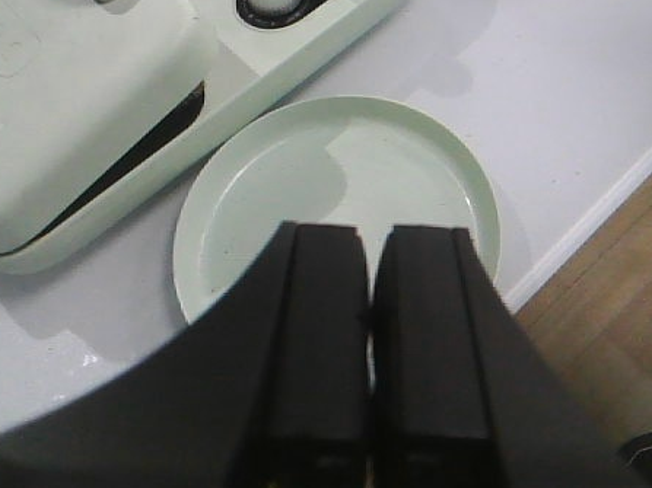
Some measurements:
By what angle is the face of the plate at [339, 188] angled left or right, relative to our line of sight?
6 degrees left
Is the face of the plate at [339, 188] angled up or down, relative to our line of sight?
Up
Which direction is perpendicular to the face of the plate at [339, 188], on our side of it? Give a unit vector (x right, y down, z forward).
(-0.12, -0.36, -0.92)
